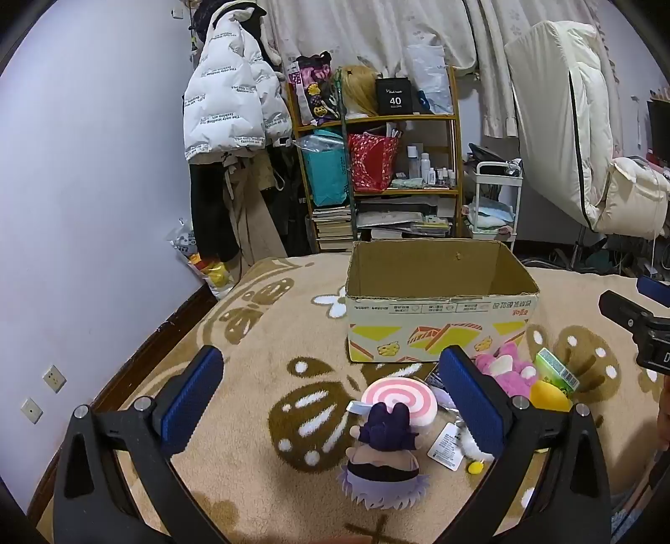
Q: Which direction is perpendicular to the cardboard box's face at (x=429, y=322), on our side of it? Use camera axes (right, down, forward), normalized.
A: x=-0.13, y=0.55, z=-0.83
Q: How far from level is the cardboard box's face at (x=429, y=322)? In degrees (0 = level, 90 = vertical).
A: 89 degrees.
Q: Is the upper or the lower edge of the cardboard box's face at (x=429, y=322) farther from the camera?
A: Lower.
